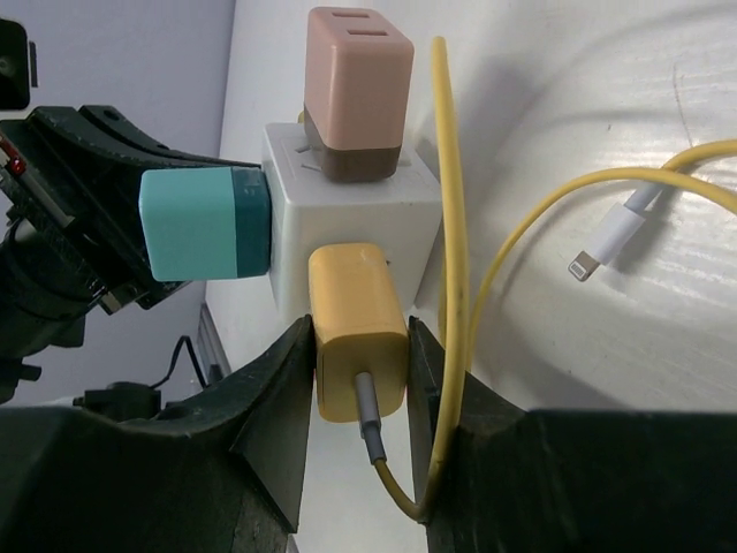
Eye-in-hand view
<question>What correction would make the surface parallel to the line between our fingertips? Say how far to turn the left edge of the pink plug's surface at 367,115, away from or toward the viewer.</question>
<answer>turn it away from the viewer by 14 deg</answer>
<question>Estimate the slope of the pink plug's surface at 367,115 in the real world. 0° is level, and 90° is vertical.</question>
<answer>84 deg</answer>
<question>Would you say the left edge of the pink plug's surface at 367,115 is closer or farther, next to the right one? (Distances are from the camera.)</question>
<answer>closer</answer>
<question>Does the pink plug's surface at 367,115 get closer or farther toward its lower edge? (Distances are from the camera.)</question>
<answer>farther</answer>
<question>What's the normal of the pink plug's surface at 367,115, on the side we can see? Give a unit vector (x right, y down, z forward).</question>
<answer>x=0.22, y=0.66, z=-0.72</answer>
